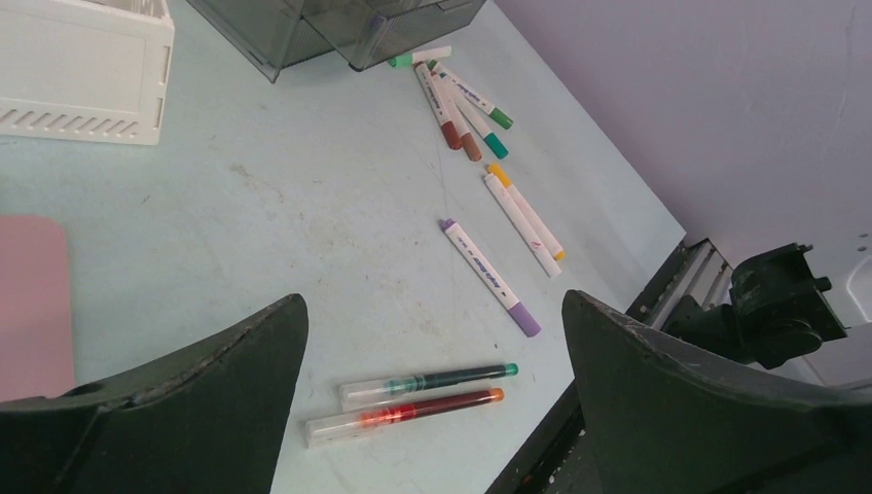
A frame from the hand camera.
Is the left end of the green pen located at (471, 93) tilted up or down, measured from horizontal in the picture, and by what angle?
up by 40°
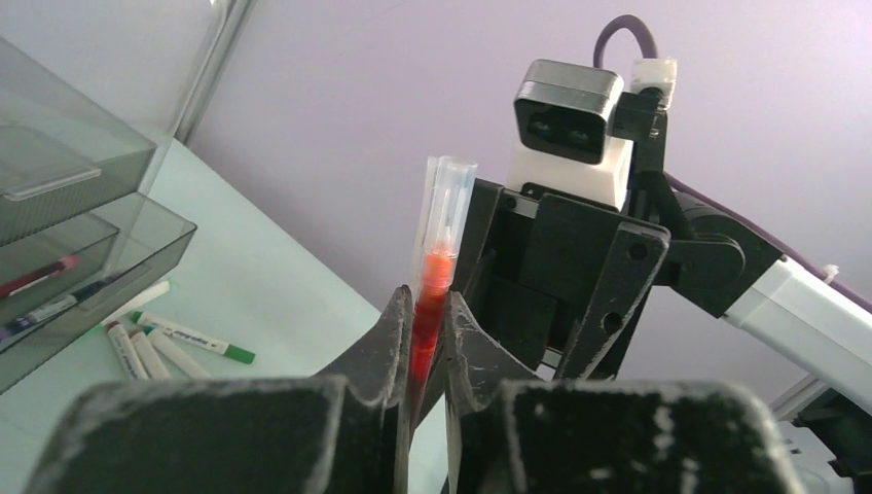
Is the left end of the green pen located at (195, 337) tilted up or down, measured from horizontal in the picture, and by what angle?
up by 21°
